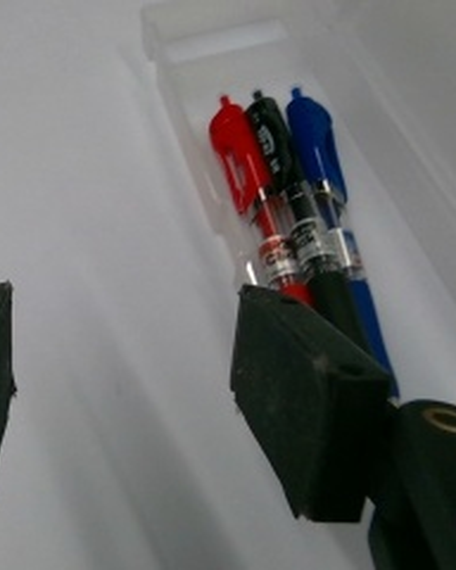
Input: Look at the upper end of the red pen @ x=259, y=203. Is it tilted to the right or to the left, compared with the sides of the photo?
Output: Left.
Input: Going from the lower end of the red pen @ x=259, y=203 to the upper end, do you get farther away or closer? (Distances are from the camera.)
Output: Farther away.
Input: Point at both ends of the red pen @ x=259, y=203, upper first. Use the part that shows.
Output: x=216, y=100 and x=302, y=307
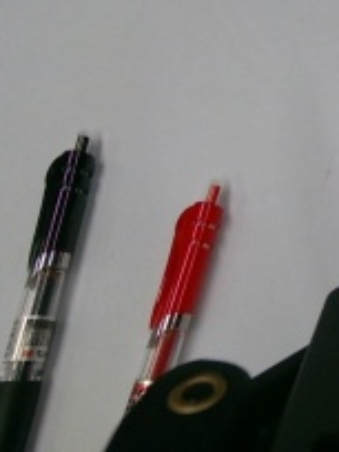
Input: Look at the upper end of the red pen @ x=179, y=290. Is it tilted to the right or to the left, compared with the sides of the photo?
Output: Right.
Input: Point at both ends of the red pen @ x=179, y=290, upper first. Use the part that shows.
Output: x=210, y=183 and x=144, y=412
